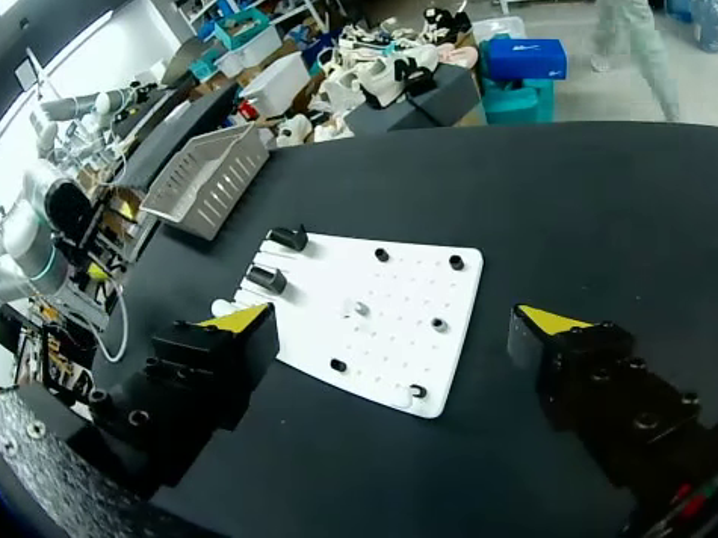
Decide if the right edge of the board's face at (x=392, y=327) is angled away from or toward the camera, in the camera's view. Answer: toward the camera
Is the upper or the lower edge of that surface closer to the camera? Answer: the lower edge
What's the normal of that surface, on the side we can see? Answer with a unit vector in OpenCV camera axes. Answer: (-0.47, -0.45, -0.76)
